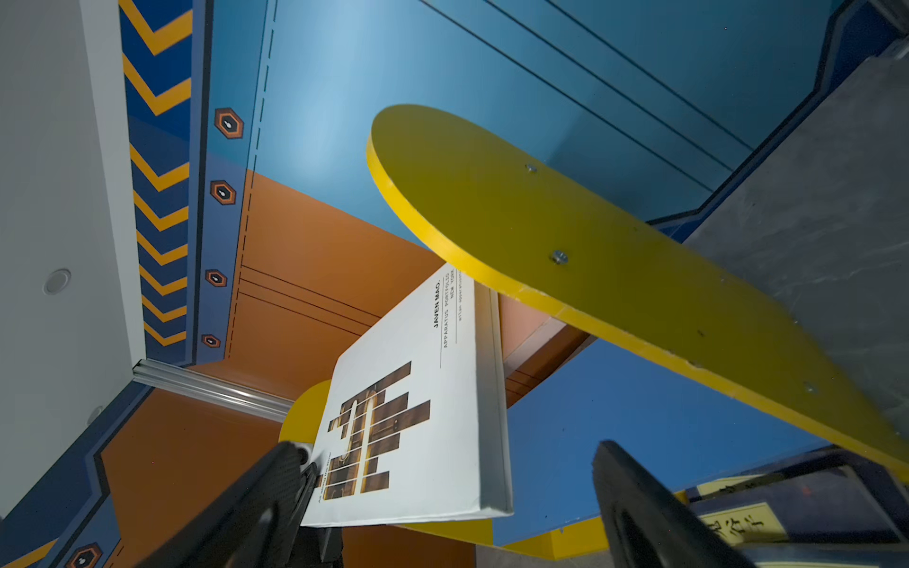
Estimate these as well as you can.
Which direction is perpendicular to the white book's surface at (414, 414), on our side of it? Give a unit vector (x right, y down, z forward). (-0.79, -0.39, -0.47)
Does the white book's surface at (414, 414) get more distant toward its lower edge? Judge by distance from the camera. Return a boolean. False
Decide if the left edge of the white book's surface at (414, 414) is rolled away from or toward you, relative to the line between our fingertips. Away
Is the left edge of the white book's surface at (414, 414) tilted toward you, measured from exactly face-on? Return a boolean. False
